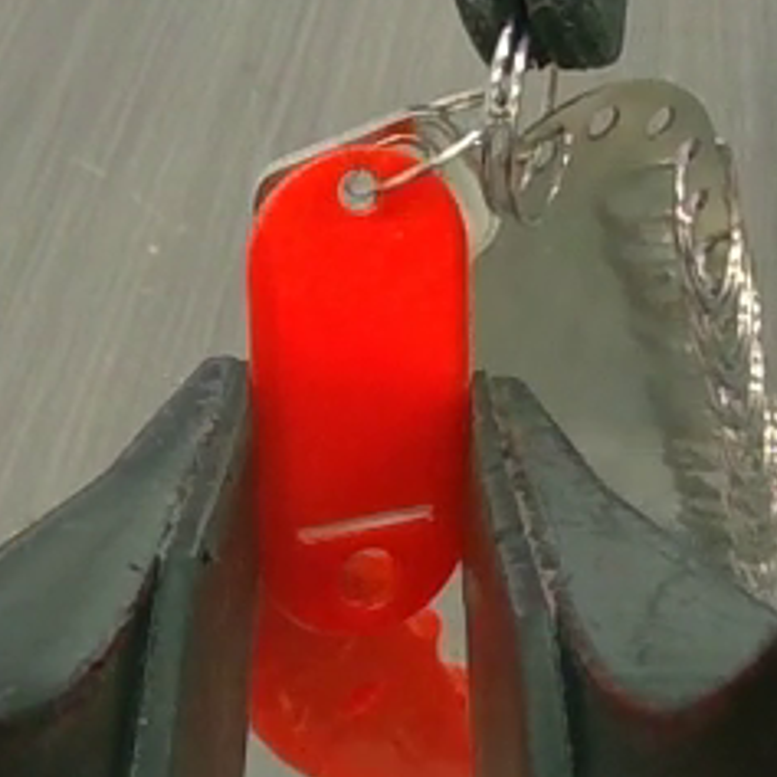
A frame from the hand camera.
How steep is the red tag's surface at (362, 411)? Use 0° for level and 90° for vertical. 62°.
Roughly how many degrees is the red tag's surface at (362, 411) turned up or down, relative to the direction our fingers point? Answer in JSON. {"direction": "up", "degrees": 34}
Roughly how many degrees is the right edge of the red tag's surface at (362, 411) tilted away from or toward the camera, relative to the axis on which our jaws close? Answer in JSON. {"direction": "away", "degrees": 8}
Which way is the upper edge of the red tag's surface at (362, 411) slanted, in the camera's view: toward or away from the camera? Toward.
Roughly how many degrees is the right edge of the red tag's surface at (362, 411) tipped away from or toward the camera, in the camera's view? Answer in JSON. {"direction": "away", "degrees": 8}
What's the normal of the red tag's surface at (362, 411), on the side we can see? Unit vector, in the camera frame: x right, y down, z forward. (0.14, 0.38, -0.91)
